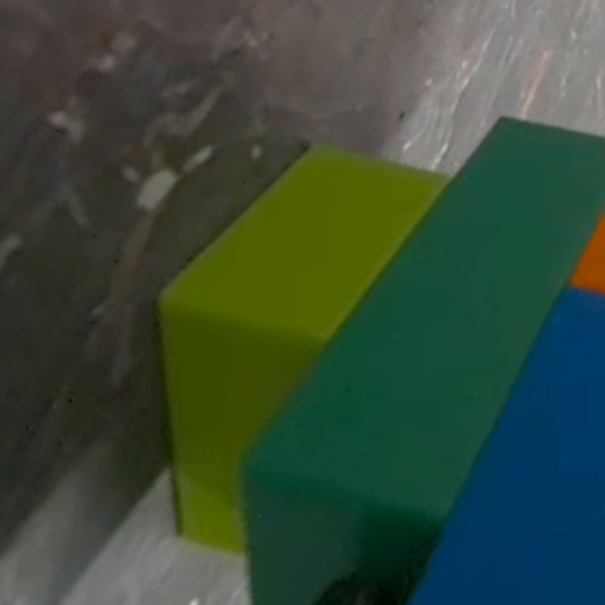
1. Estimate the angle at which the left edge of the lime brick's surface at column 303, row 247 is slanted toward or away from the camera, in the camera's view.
away by 2°
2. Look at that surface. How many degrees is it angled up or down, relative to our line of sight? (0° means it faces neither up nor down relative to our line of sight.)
up by 53°
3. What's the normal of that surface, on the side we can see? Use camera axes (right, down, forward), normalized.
(-0.03, -0.77, -0.63)
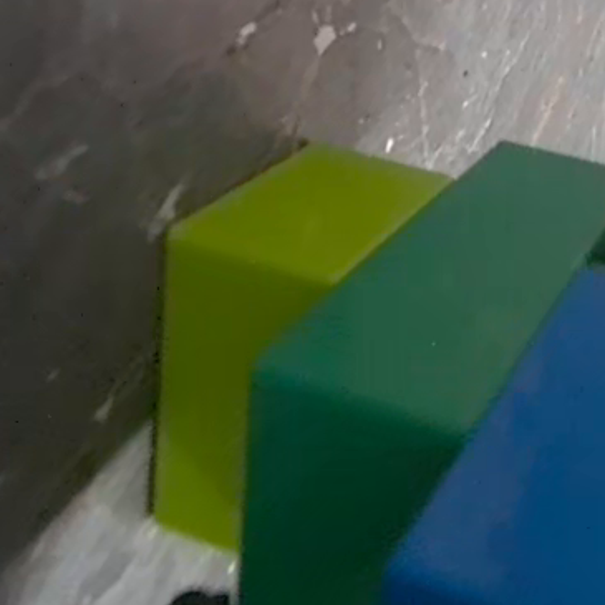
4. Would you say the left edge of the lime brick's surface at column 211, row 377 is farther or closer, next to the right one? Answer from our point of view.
farther
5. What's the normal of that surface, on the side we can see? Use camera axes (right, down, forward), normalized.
(-0.31, 0.40, -0.86)
